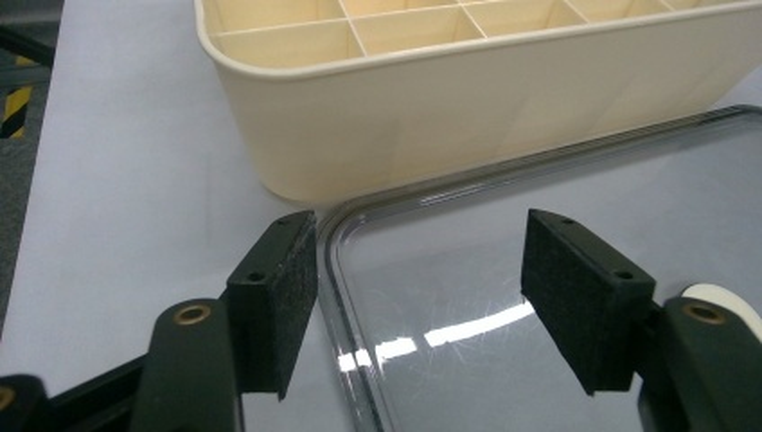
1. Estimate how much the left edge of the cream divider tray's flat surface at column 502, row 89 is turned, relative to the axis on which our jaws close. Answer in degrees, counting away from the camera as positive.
-19
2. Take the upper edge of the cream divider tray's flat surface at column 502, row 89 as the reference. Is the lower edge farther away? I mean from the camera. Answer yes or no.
yes
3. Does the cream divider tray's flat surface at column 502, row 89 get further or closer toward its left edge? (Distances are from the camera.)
closer
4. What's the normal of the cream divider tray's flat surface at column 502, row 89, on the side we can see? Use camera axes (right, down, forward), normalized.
(0.33, 0.83, -0.46)
